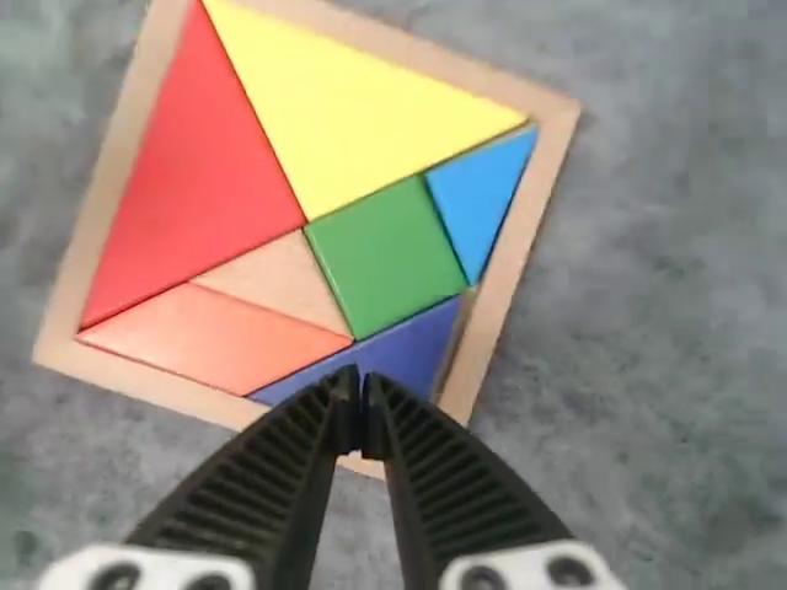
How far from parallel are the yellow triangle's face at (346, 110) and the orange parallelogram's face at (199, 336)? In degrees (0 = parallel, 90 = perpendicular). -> 1 degree
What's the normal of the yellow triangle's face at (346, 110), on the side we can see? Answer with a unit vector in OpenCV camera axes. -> (0.02, 0.01, -1.00)
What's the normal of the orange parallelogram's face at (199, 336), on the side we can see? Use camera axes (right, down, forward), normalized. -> (0.02, -0.01, -1.00)
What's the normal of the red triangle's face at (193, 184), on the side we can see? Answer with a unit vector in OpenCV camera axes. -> (-0.02, 0.01, -1.00)
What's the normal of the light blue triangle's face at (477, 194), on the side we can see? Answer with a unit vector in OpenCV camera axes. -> (0.05, 0.02, -1.00)
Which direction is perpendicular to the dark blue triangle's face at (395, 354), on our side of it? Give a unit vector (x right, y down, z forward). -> (0.03, 0.04, -1.00)
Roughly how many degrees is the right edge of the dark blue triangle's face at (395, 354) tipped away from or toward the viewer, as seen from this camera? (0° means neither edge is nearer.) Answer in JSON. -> {"direction": "away", "degrees": 2}
